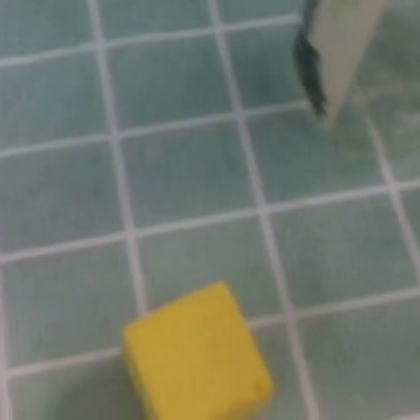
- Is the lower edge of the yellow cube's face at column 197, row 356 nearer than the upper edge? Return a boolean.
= True
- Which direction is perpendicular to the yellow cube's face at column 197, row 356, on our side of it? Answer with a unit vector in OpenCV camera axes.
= x=0.05, y=-0.33, z=-0.94
